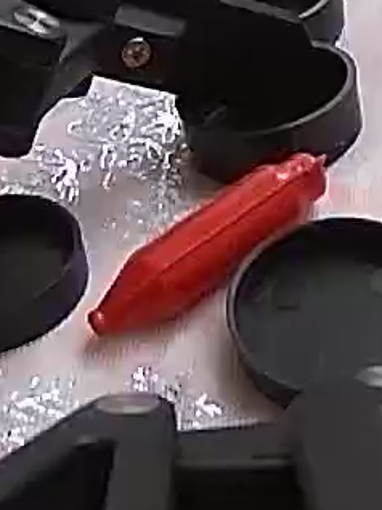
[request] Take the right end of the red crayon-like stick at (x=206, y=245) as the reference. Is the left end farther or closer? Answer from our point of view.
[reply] closer
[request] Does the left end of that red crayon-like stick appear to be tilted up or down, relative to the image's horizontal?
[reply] down
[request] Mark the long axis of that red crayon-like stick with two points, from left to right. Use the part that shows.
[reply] (x=94, y=331) and (x=320, y=160)
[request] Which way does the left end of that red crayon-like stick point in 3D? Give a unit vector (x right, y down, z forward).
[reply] (-0.78, 0.57, -0.25)
